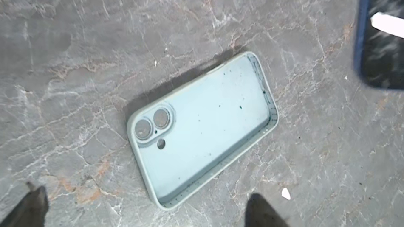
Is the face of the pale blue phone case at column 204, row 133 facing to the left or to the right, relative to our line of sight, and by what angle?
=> To the right by 36 degrees
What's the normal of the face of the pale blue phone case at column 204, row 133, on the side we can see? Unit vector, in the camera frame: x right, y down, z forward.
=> (0.58, 0.02, -0.81)
